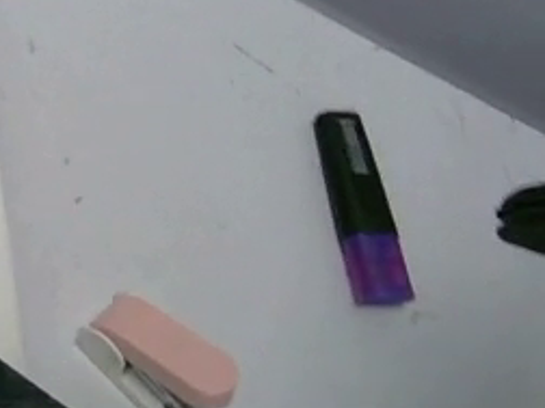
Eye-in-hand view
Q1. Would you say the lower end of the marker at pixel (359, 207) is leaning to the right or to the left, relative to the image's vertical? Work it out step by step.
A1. Ends: lower (386, 306); upper (332, 110)
Result: to the right

